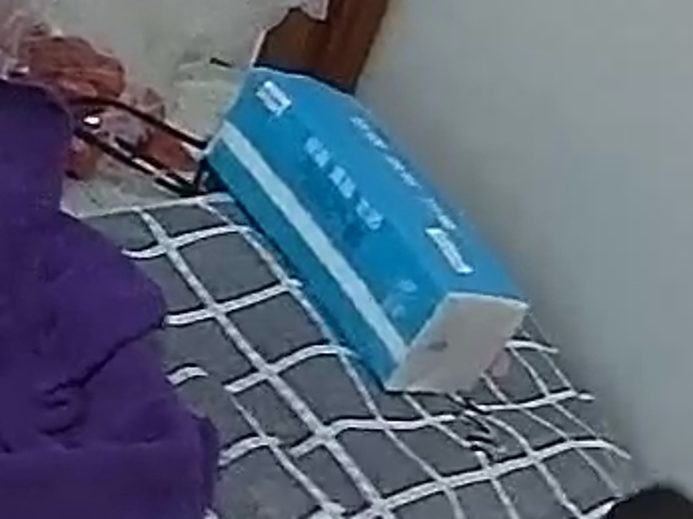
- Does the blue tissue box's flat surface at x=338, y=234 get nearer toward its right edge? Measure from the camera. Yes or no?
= Yes
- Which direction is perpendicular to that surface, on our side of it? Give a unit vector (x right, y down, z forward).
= (-0.58, -0.06, -0.81)
